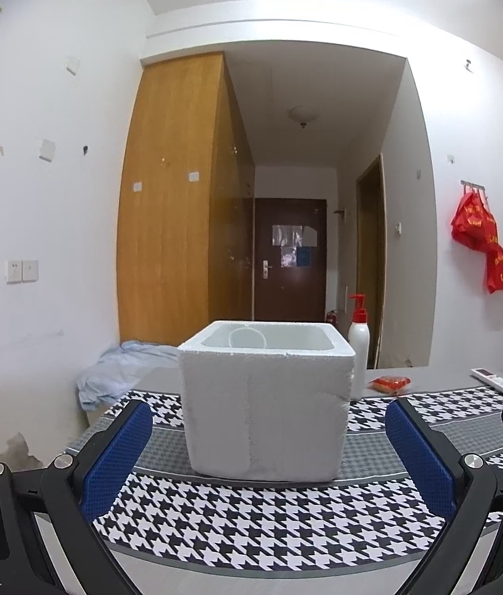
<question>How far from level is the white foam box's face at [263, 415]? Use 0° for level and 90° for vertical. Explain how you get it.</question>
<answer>Normal (right, down, forward): x=-0.11, y=0.09, z=-0.99
Up: x=0.00, y=-0.99, z=-0.11
Result: 89°</answer>
